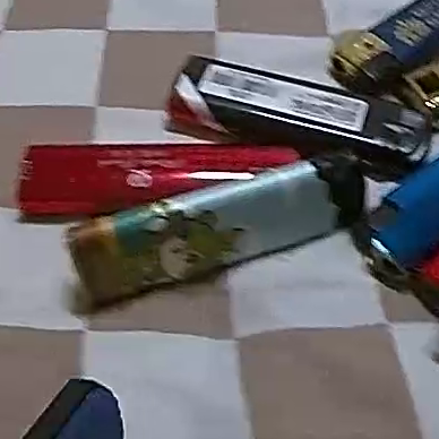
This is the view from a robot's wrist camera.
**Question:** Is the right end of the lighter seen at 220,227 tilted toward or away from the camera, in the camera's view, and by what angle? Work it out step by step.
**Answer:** Ends: right 364,181; left 76,274
Axis, left to right (right, down, forward): [0.94, -0.30, 0.16]
Result: 9° away from the camera

